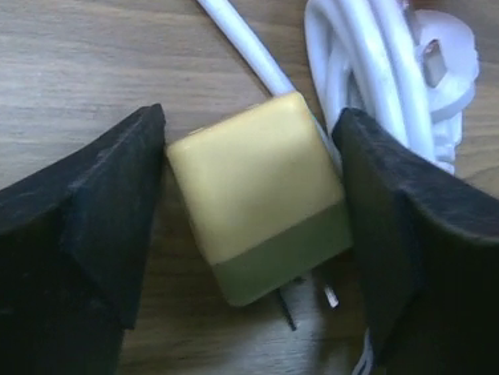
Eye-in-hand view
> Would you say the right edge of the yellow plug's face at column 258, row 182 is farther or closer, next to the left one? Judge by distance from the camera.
farther
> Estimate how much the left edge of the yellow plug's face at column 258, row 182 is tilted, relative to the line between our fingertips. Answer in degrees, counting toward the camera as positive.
12
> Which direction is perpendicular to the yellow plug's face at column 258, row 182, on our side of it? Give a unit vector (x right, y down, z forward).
x=0.15, y=0.08, z=-0.99
